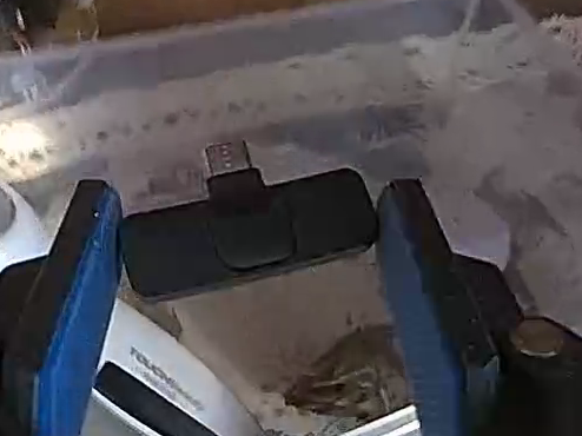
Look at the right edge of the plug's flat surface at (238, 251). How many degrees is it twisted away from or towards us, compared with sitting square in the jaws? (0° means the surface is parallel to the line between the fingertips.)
0°

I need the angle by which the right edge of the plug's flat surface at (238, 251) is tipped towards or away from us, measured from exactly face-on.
0°

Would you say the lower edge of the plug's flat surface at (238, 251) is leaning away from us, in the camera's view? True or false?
false

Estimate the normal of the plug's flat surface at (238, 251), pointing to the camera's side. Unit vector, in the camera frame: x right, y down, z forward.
x=0.07, y=-0.42, z=-0.90

